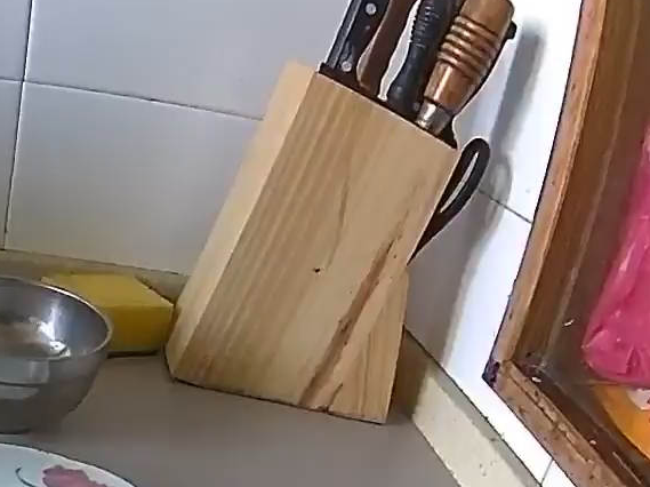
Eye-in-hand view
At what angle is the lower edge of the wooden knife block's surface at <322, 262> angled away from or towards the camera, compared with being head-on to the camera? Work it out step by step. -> Normal (right, down, forward): (0.23, 0.29, -0.93)
Result: 19 degrees away.
